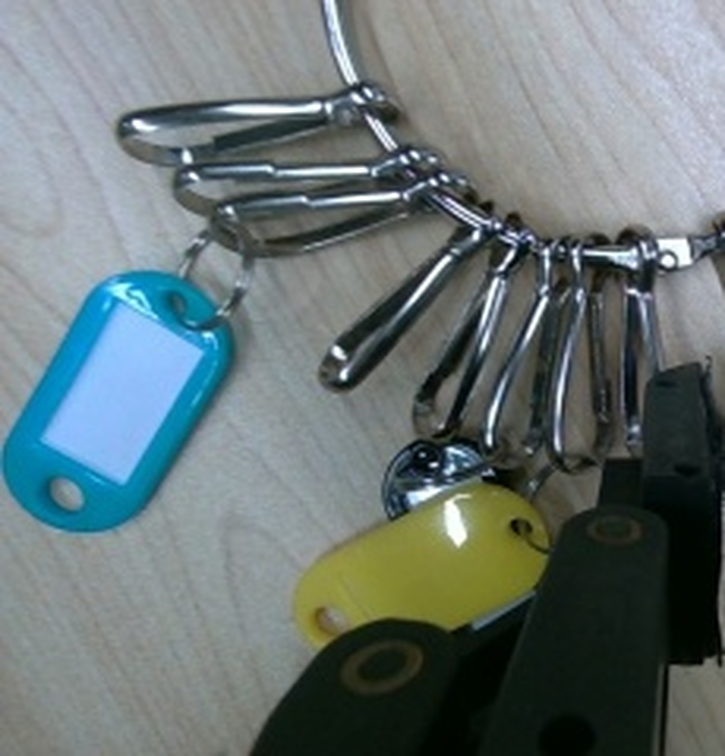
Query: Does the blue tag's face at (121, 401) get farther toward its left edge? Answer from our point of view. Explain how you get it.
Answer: Normal (right, down, forward): x=-0.31, y=0.24, z=-0.92
Result: yes
